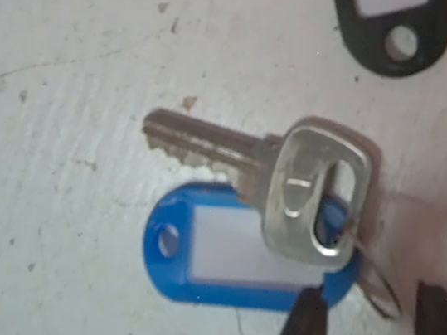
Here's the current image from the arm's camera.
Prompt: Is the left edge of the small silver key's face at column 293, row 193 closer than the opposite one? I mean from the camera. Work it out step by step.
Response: Normal (right, down, forward): [-0.48, 0.10, -0.87]
Result: no

